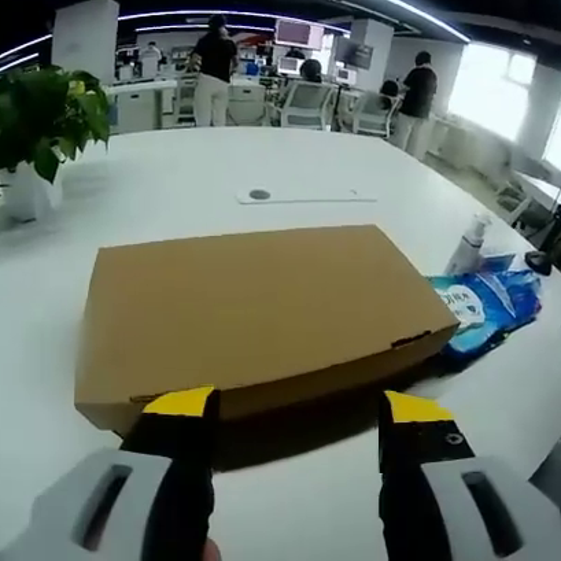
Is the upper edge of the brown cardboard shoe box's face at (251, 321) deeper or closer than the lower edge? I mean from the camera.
deeper
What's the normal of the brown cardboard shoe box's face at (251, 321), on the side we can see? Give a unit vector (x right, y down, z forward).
x=0.10, y=-0.73, z=-0.67
